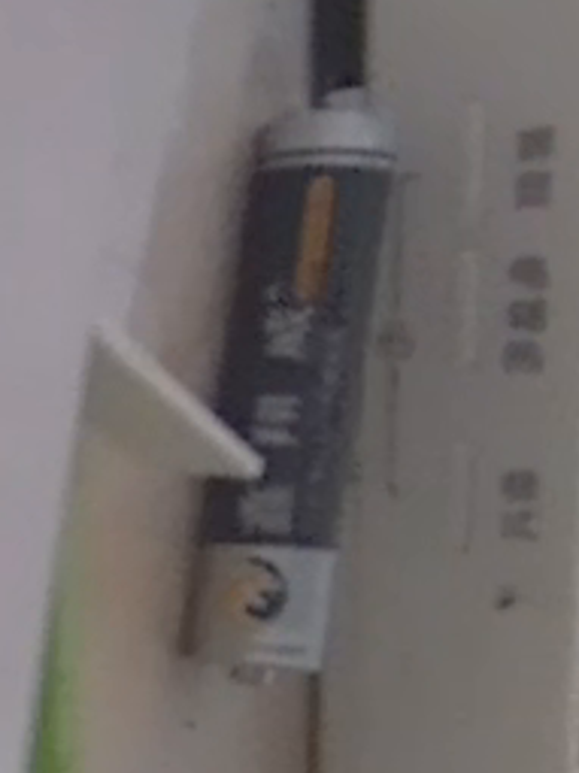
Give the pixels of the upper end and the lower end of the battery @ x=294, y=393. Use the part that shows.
x=333, y=92 and x=257, y=677

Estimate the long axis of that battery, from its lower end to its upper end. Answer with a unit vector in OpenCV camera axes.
x=0.08, y=-0.99, z=0.09

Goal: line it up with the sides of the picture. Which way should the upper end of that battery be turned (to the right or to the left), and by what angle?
Turn it left by 7°

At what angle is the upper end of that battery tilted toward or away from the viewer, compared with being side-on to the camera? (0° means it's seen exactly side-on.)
Away by 5°

